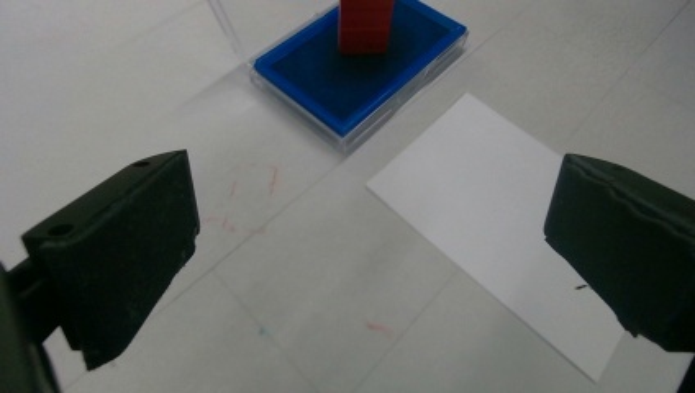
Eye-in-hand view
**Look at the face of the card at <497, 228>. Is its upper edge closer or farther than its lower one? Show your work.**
Normal (right, down, forward): x=0.03, y=-0.46, z=-0.89
Result: Farther

